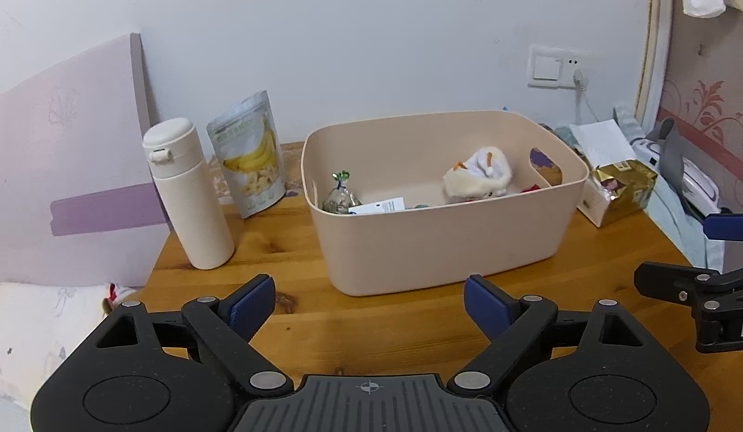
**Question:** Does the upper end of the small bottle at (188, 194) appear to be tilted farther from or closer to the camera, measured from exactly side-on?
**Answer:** Closer.

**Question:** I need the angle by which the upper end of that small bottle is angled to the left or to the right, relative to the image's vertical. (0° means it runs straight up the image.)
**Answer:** Left by 19°.

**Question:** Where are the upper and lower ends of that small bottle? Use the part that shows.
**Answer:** (165, 120) and (216, 266)

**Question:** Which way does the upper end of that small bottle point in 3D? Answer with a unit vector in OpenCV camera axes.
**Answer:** [-0.03, -0.79, -0.61]

